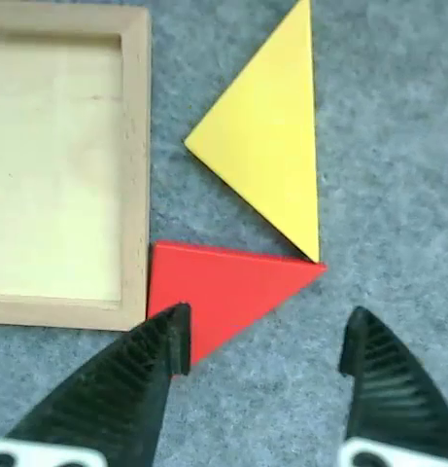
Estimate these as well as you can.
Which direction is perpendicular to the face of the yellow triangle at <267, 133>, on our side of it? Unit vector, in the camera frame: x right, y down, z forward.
x=-0.02, y=0.19, z=-0.98
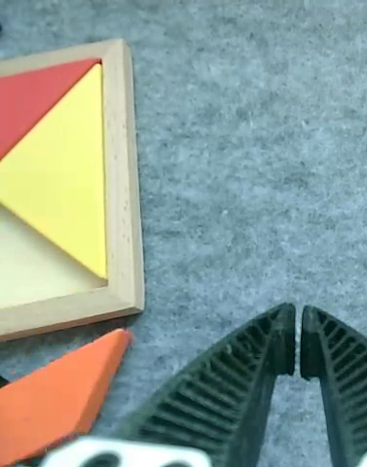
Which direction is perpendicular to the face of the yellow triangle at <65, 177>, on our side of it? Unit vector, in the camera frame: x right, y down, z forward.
x=-0.32, y=-0.35, z=-0.88
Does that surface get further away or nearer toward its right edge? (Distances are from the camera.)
nearer
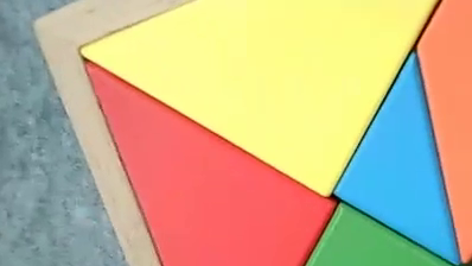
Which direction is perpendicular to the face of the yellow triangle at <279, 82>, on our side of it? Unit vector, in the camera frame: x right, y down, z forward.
x=-0.35, y=0.06, z=-0.94
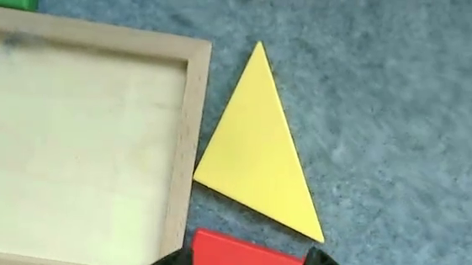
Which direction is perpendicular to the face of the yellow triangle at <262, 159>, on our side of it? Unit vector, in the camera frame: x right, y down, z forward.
x=0.03, y=-0.07, z=-1.00
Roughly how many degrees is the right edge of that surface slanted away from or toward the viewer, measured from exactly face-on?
6° away
